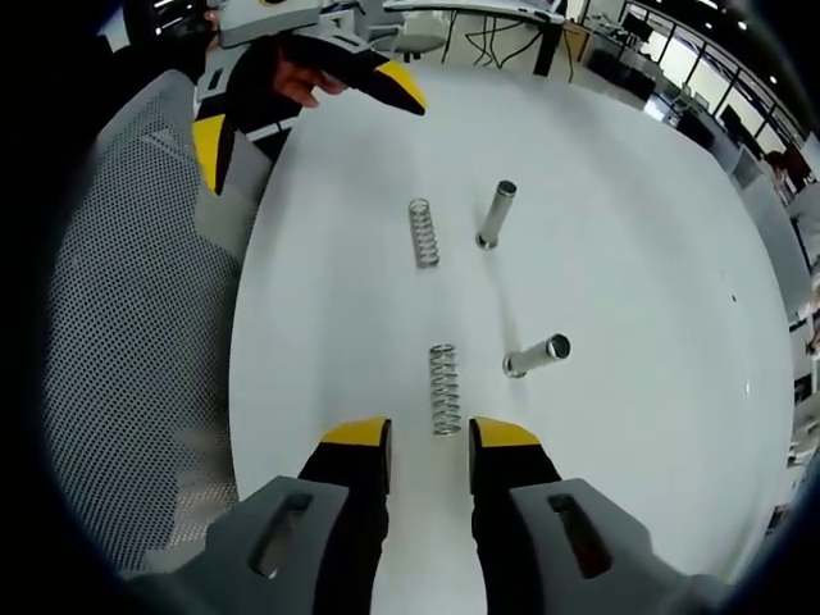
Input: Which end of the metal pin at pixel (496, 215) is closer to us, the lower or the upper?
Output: Upper.
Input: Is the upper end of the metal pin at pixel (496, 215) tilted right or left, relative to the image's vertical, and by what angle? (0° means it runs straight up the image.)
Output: Right by 23 degrees.
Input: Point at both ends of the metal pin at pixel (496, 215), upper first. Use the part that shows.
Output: (510, 181) and (482, 248)
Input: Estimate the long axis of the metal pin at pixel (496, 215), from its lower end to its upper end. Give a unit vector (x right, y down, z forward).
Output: (-0.02, -0.31, -0.95)
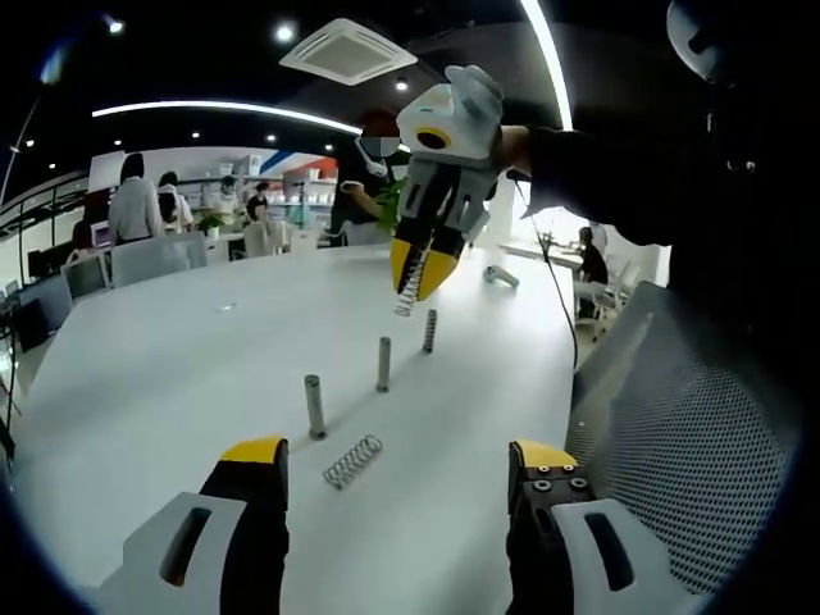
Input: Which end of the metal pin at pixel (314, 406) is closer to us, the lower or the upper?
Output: Upper.
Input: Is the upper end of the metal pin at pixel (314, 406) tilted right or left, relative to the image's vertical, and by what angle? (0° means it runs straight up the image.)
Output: Left by 7 degrees.
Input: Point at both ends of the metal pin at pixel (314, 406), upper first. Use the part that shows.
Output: (311, 374) and (319, 439)
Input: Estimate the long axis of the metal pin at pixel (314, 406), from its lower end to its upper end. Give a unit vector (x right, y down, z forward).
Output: (0.10, -0.94, -0.33)
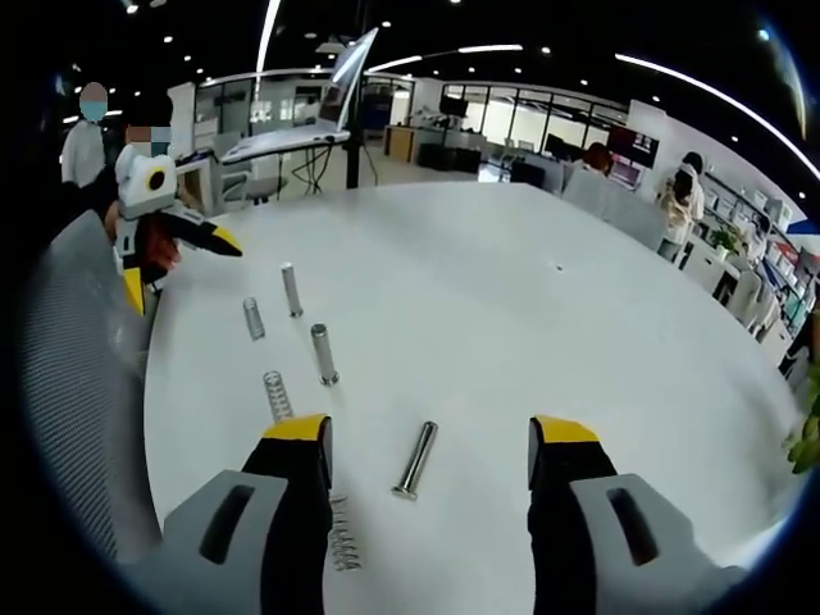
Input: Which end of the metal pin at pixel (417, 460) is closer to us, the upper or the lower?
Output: Lower.
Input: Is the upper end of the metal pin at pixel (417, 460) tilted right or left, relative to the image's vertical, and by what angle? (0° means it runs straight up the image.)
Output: Right by 22 degrees.
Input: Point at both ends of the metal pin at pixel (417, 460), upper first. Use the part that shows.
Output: (432, 422) and (402, 497)
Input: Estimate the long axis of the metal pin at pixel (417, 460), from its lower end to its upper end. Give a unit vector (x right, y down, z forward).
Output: (0.36, -0.59, 0.72)
